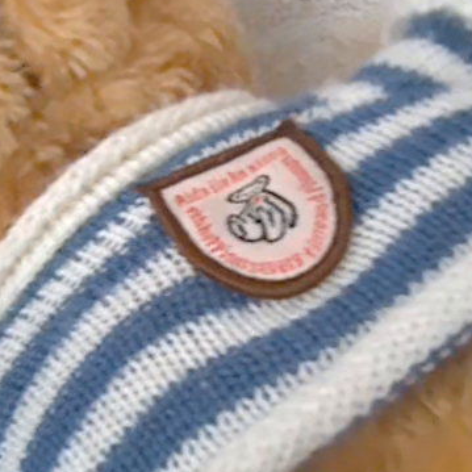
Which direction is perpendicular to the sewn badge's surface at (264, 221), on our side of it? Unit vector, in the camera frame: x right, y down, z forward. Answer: [-0.14, -0.58, -0.81]
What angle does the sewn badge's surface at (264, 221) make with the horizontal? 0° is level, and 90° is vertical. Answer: 7 deg
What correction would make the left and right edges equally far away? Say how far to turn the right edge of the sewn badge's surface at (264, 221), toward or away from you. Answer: turn it 8 deg away from me
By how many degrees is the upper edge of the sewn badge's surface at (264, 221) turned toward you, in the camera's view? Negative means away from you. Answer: -36
